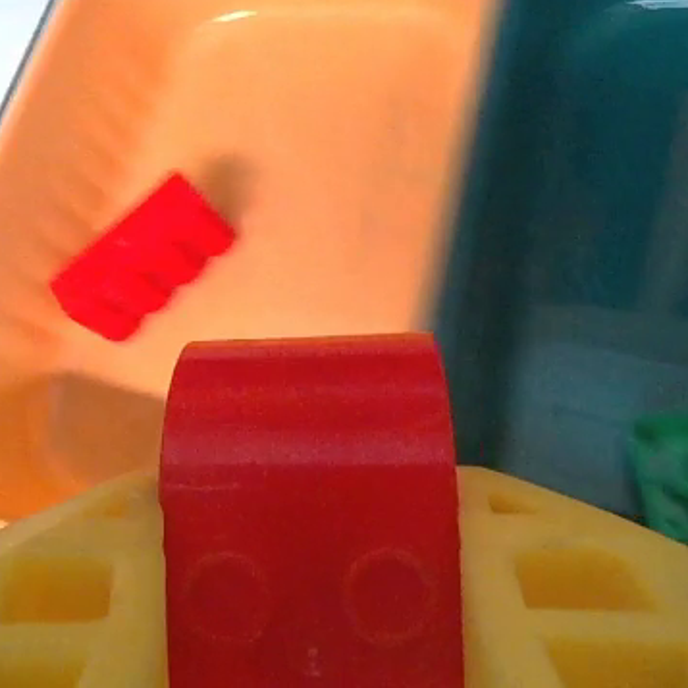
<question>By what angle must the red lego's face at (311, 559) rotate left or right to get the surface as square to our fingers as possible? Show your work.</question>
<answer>Normal (right, down, forward): [-0.06, 0.09, -0.99]
Fingers: [-0.05, -0.57, 0.82]
Result: Turn it right by 7°</answer>
